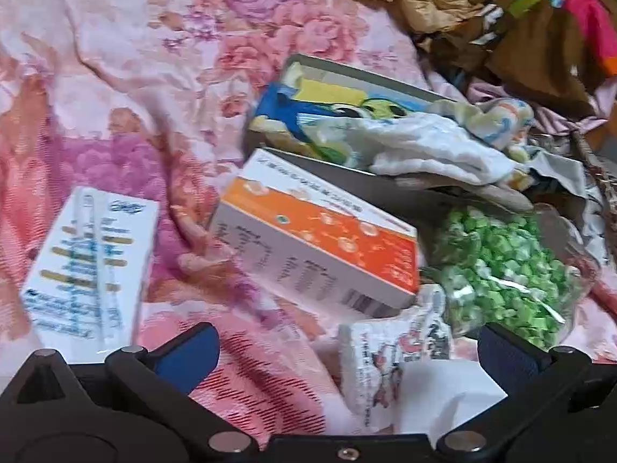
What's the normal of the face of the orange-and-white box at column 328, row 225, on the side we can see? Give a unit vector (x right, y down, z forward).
(0.41, -0.72, -0.57)
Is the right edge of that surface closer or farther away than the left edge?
farther away
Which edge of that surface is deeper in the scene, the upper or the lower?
the upper edge
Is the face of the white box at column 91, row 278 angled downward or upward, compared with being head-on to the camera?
upward
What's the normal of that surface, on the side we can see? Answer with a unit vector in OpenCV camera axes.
(0.35, -0.77, -0.54)
